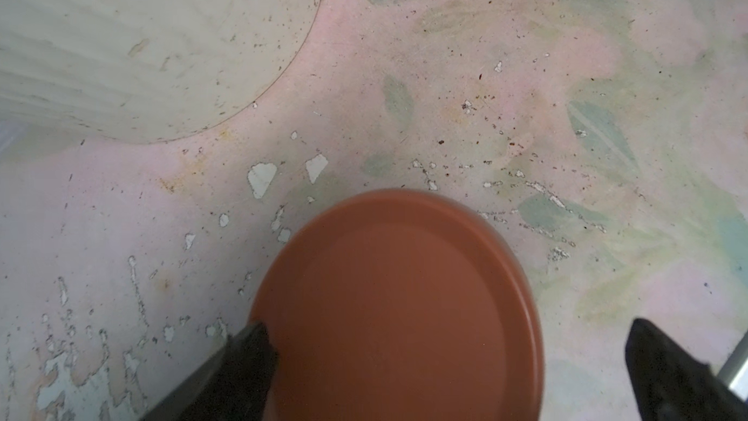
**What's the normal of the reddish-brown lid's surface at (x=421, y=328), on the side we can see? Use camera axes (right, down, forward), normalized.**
(-0.25, 0.00, -0.97)

